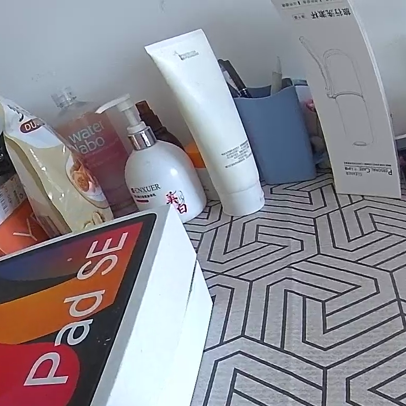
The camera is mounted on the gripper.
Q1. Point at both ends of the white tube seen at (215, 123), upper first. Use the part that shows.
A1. (172, 36) and (247, 214)

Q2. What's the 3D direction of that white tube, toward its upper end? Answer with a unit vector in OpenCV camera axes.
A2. x=-0.31, y=-0.90, z=-0.32

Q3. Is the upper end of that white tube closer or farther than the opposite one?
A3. Closer

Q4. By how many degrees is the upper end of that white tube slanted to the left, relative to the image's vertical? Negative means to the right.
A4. 23

